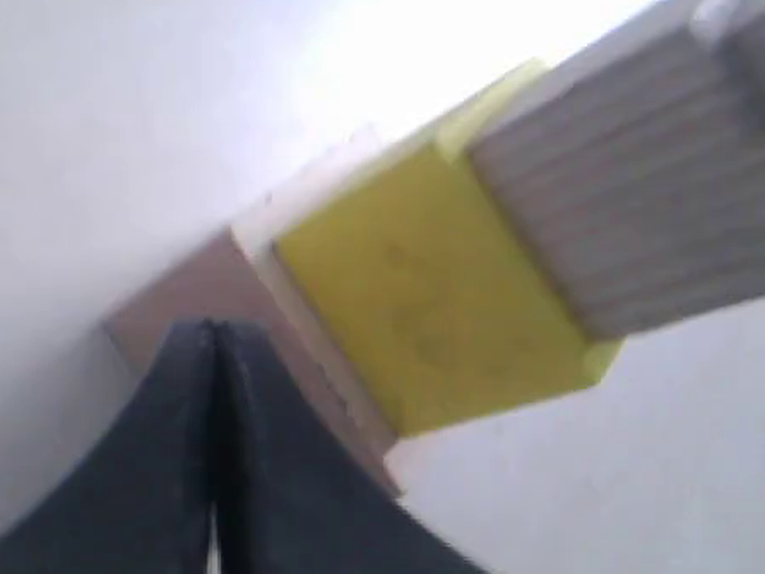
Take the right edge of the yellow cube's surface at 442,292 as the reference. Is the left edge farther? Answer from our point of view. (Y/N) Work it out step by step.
Normal (right, down, forward): [-0.48, 0.49, -0.73]
Result: Y

